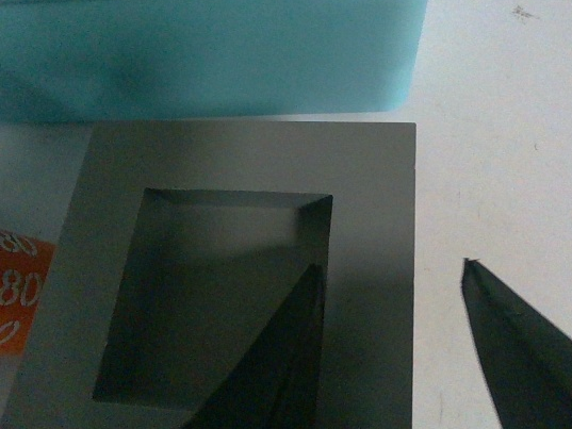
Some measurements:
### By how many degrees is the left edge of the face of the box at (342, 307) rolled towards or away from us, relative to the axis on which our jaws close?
away by 6°

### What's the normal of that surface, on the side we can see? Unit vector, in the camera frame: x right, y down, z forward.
[-0.21, -0.30, -0.93]

